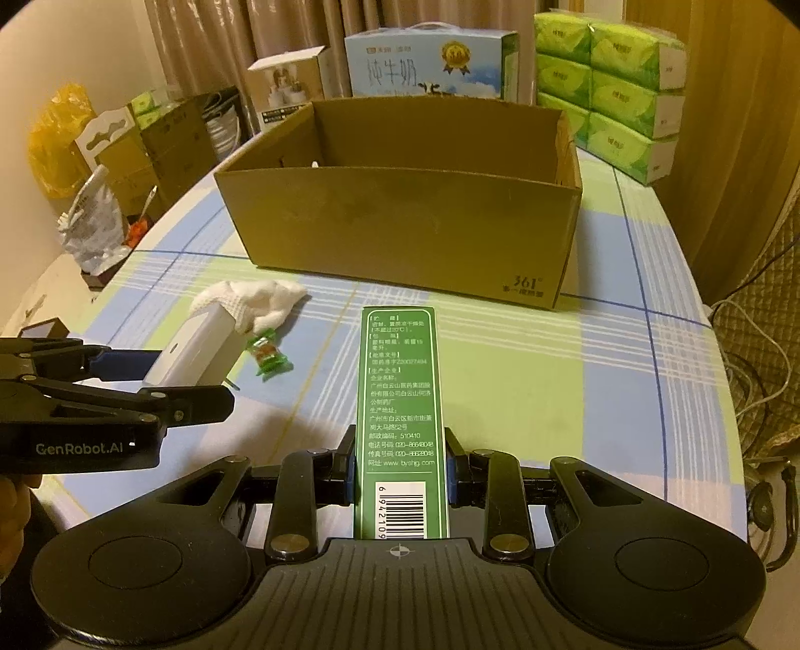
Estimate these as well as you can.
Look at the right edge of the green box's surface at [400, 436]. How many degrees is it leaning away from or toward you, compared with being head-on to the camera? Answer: toward by 1 degree
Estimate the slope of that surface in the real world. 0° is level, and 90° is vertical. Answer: 7 degrees
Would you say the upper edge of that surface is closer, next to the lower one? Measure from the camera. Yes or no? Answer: no
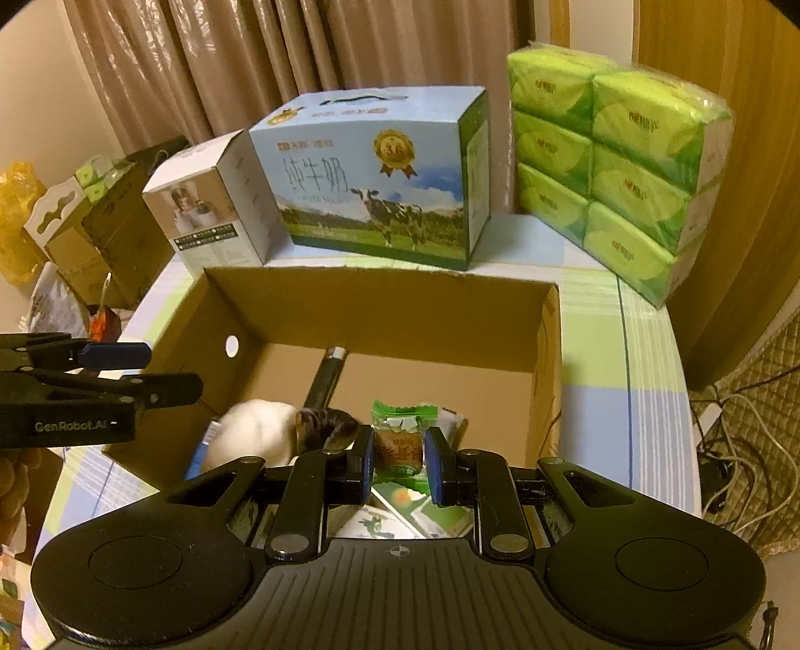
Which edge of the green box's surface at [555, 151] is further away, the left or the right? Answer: left
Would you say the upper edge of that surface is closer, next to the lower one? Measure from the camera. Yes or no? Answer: yes
